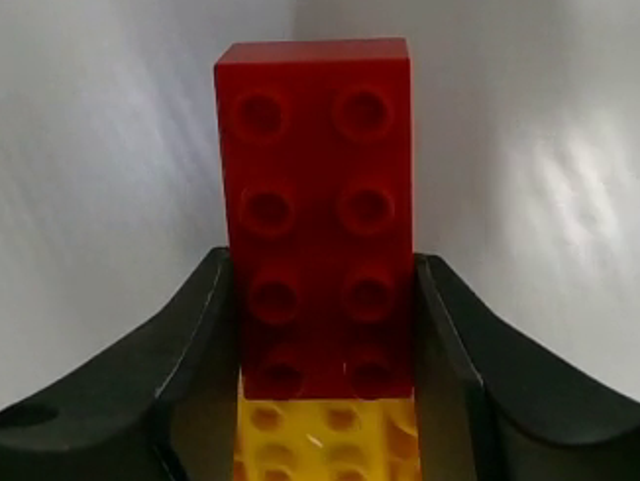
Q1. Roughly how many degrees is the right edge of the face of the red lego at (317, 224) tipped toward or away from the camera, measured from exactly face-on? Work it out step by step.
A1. Normal (right, down, forward): x=-0.08, y=0.37, z=-0.92
Result: 5 deg toward

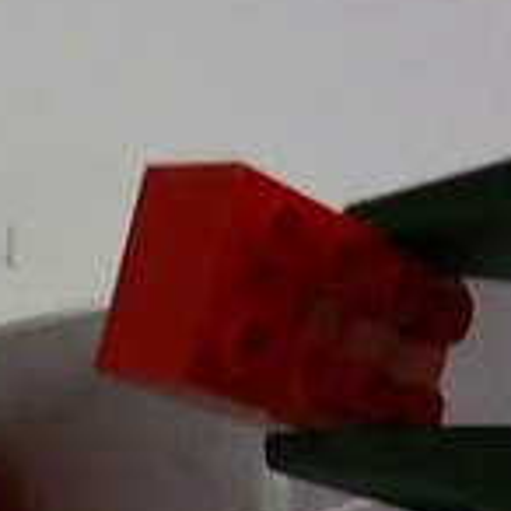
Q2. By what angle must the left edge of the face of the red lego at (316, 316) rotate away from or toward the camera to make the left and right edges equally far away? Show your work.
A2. Normal (right, down, forward): x=0.70, y=0.09, z=-0.71
Result: turn it 47 deg away from the camera

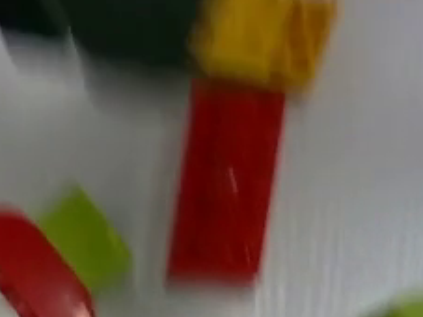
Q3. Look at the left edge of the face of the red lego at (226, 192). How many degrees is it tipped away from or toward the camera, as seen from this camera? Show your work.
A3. Normal (right, down, forward): x=0.05, y=-0.35, z=-0.94
Result: 4 deg toward

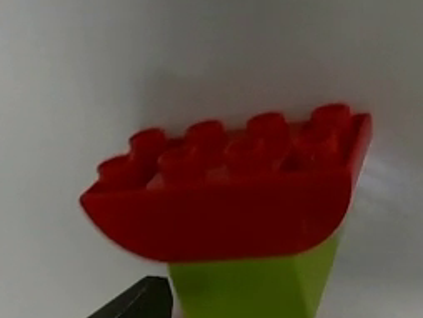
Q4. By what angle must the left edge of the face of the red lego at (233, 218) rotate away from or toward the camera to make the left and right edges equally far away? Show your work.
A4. Normal (right, down, forward): x=-0.36, y=0.42, z=-0.83
Result: turn it 22 deg toward the camera

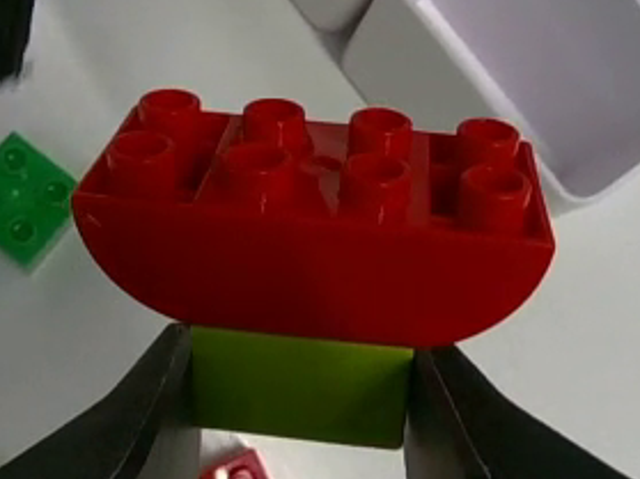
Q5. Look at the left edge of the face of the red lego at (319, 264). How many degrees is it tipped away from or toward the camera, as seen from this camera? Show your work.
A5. Normal (right, down, forward): x=-0.10, y=0.60, z=-0.80
Result: 7 deg away

